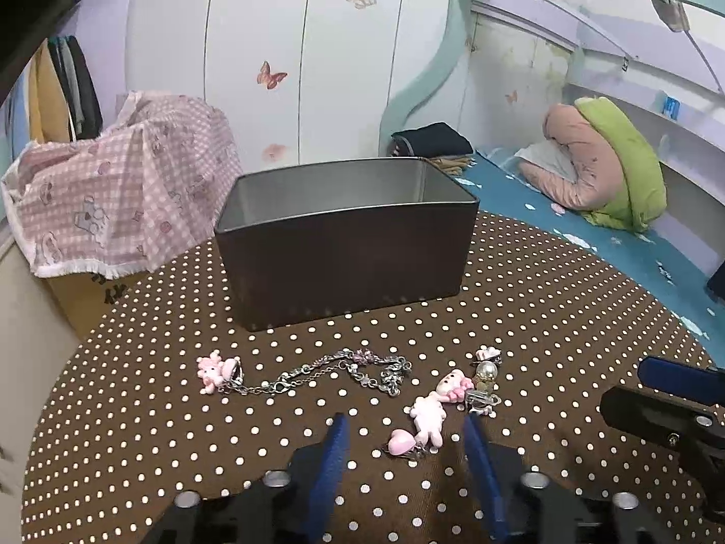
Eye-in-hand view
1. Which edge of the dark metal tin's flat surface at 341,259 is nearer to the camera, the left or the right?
The left edge.
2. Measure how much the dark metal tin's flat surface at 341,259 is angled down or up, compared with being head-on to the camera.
Down by 33°.
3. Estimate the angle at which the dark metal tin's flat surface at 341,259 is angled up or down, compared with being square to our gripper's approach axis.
Down by 34°.
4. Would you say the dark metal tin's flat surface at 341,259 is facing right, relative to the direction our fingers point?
Yes.
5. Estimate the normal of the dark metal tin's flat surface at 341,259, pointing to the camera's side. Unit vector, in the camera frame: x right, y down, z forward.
[0.22, 0.57, -0.79]
